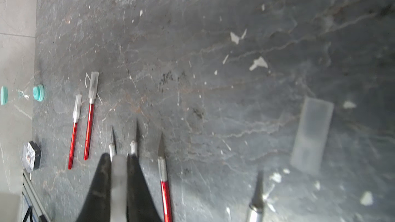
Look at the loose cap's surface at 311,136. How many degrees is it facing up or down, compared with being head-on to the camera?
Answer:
13° down.
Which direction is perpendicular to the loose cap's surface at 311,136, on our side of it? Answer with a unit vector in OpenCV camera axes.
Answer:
[-0.48, 0.15, -0.87]
